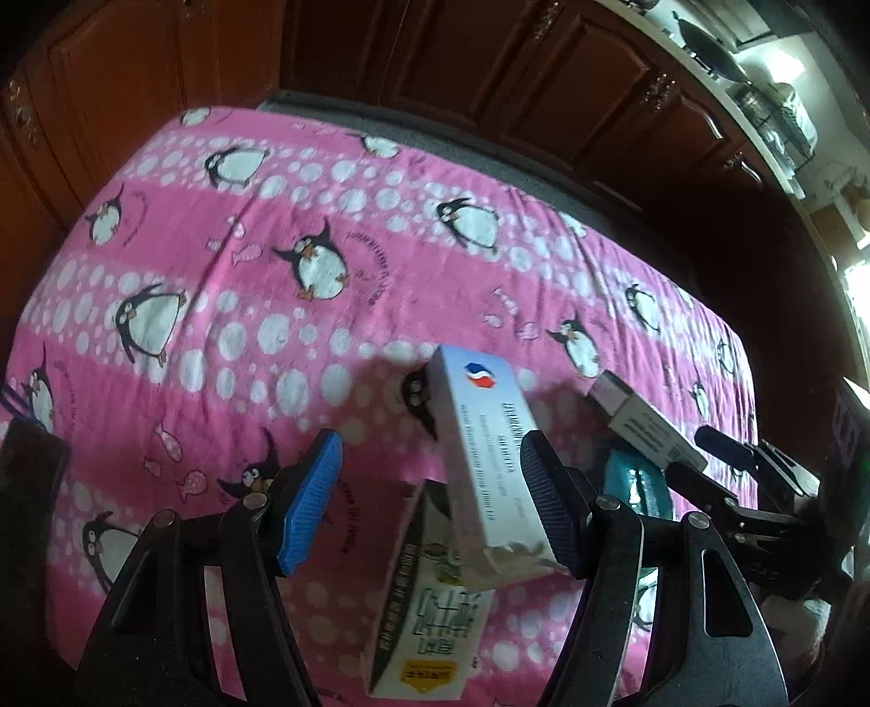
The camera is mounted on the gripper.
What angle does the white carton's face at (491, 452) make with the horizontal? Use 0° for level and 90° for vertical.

27 degrees

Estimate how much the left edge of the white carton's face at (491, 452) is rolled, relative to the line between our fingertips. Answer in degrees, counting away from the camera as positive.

-19

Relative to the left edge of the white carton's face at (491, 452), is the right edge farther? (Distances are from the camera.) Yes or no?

Yes

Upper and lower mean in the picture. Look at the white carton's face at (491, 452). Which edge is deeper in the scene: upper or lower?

The upper edge

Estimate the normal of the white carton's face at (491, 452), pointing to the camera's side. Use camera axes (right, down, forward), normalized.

x=0.35, y=-0.69, z=-0.63

